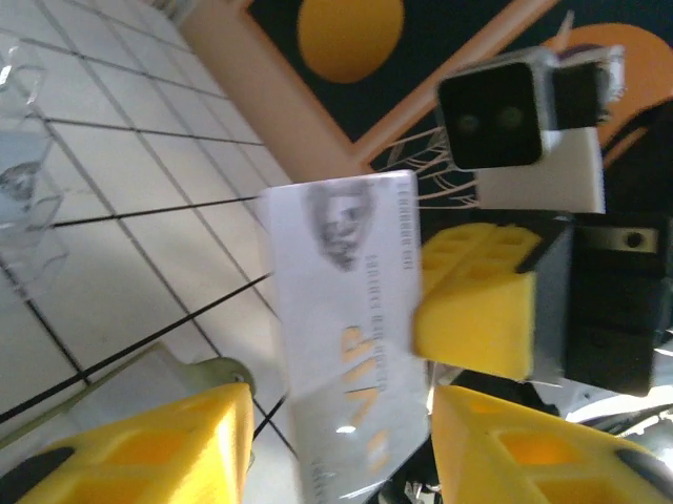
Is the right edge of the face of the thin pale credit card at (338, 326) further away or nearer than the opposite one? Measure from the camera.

further away

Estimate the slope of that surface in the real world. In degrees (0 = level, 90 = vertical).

52°

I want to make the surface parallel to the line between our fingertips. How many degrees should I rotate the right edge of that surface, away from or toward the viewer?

turn it toward the viewer by 33°

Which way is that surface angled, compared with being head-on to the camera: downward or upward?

downward

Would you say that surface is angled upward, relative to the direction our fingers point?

yes

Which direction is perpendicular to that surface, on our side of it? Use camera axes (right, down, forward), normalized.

(0.54, 0.12, -0.84)

